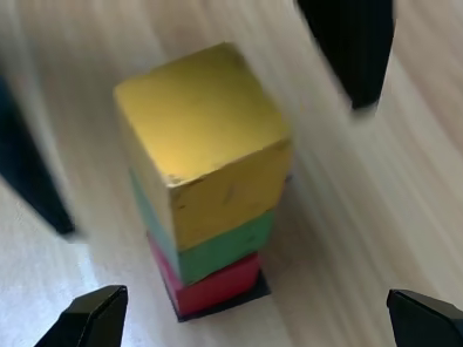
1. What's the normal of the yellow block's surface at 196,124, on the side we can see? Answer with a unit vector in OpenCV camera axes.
[0.00, -0.59, -0.80]
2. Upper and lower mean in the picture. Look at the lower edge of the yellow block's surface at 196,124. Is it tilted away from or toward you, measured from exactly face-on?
toward
